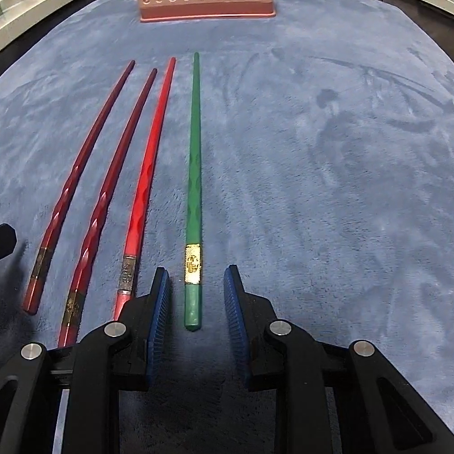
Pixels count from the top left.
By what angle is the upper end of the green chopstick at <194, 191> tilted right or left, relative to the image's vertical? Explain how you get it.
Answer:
Ends: upper <197, 52>; lower <192, 330>
Result: 1 degree right
